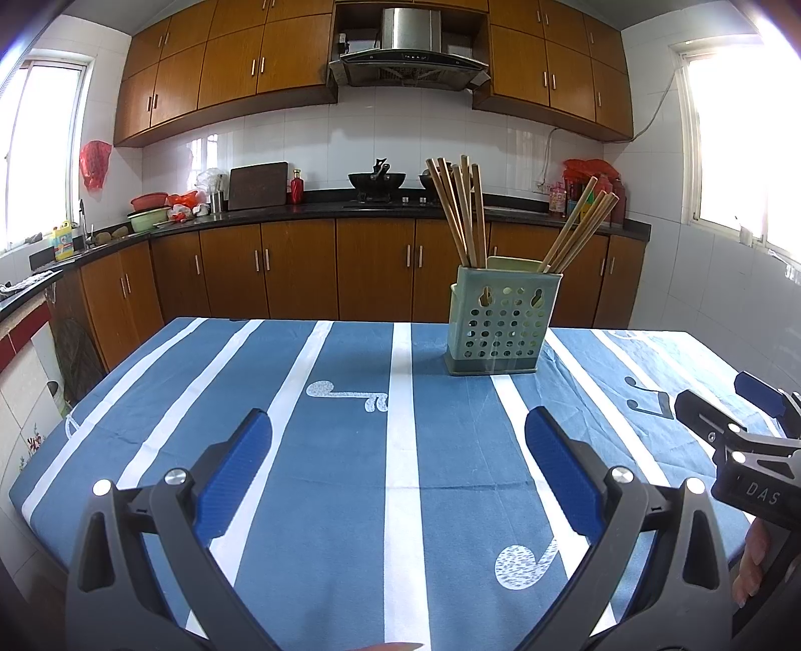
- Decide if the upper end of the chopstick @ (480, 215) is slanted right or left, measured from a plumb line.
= Left.
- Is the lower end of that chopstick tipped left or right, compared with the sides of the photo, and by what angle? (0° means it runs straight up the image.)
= 5 deg right.
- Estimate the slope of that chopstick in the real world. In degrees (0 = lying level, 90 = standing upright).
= 65 deg.
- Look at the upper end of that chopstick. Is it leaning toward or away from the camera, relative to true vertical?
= Toward.
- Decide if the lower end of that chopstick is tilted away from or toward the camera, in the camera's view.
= Away.
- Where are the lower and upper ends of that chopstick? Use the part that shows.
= (483, 268) and (475, 163)
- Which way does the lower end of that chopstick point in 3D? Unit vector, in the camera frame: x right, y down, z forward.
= [0.21, 0.68, 0.70]
